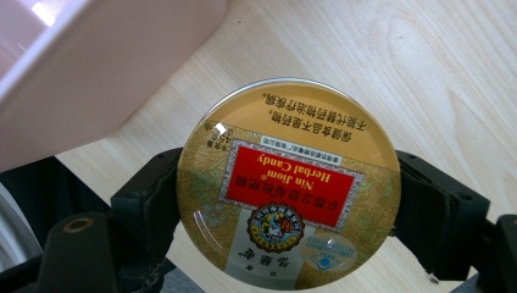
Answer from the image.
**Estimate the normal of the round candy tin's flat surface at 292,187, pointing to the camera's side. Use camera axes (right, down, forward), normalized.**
[-0.05, 0.20, -0.98]

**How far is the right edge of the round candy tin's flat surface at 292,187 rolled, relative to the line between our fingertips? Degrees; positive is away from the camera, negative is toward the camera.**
-3

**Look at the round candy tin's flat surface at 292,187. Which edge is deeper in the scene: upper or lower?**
Lower.

